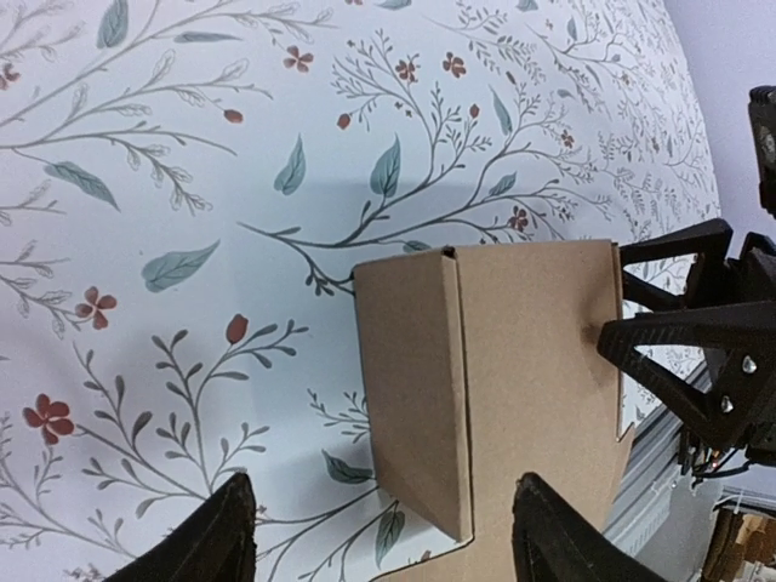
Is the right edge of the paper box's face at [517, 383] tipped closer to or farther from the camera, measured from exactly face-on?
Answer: Farther.
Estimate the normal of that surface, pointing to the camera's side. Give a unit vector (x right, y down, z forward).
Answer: x=0.51, y=-0.03, z=-0.86
